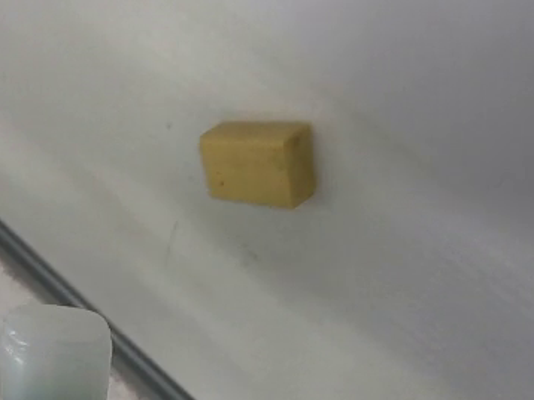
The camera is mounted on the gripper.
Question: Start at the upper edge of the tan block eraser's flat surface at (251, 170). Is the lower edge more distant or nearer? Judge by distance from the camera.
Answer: More distant

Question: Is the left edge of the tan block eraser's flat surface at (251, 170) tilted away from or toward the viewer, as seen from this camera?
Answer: Away

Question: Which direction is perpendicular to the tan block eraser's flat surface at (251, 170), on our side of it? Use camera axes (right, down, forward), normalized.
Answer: [-0.56, 0.41, -0.72]

